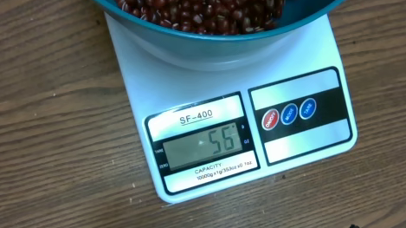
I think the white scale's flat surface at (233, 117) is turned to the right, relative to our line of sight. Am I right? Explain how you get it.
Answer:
Normal (right, down, forward): [0.08, -0.07, -0.99]
Result: Yes
